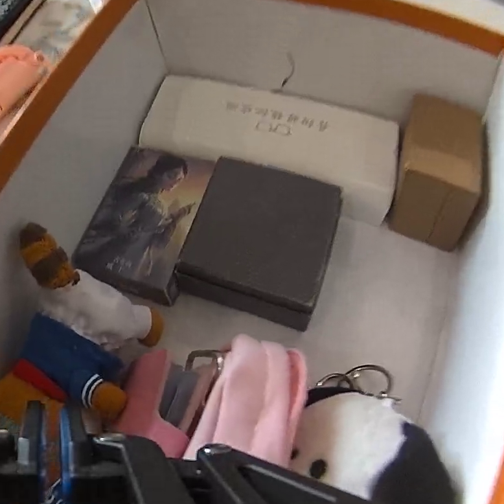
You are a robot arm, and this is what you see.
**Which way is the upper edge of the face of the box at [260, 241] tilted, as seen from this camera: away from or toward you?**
Away.

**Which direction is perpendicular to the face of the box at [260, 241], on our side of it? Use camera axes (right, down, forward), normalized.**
[-0.02, -0.47, -0.88]

